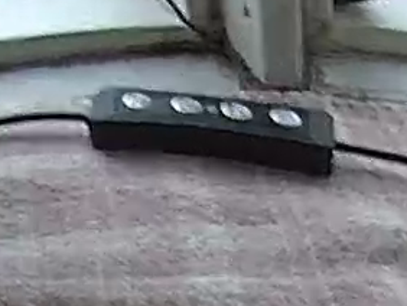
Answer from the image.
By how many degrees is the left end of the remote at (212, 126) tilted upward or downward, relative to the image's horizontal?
7 degrees upward.

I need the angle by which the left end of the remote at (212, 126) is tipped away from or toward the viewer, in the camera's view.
6 degrees away from the viewer.

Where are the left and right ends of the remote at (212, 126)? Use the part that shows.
(88, 116) and (334, 145)

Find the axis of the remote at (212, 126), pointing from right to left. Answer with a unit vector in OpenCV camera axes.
x=-0.99, y=-0.07, z=0.12

